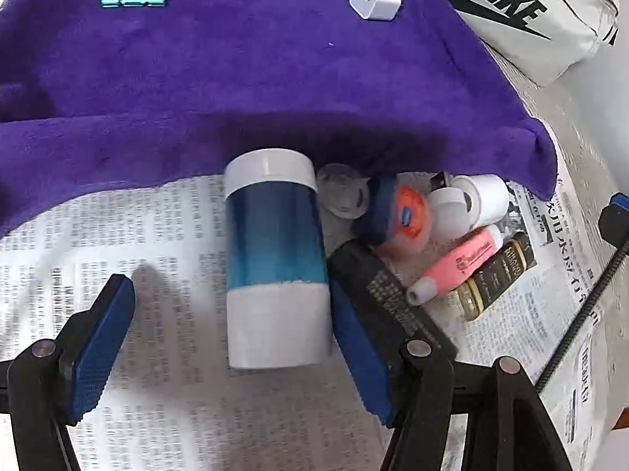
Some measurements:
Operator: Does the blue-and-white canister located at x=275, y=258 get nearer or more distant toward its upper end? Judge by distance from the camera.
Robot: More distant.
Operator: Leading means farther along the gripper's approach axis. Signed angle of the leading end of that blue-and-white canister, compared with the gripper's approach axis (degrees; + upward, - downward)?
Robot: 51
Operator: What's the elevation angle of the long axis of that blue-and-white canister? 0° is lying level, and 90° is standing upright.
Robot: 1 deg.
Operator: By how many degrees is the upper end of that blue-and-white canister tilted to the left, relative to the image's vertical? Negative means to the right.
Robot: 6
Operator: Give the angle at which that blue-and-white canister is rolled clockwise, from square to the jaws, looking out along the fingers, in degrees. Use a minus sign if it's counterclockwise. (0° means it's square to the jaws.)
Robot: -4
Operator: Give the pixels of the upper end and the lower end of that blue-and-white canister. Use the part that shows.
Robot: x=262, y=149 and x=284, y=367
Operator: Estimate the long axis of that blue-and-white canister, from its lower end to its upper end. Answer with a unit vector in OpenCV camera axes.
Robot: (-0.14, -0.96, 0.25)
